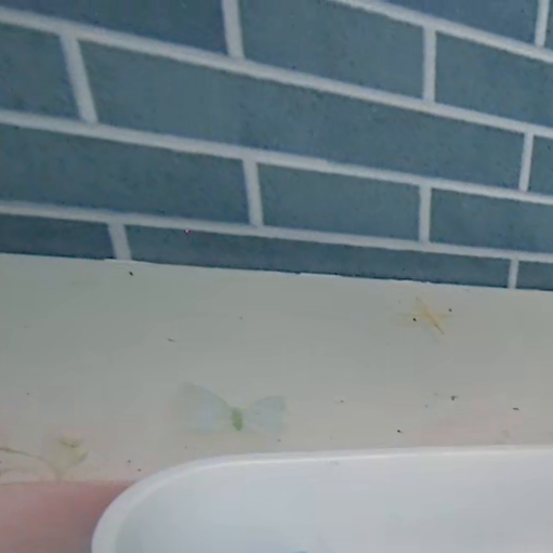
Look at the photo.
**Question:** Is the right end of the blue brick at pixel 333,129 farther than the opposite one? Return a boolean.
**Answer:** True

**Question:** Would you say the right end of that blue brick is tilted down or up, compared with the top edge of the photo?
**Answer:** Down

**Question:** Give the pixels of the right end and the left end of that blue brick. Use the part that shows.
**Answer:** 523,164 and 89,84

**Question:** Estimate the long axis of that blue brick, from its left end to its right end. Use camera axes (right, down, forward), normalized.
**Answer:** x=0.97, y=-0.09, z=0.23

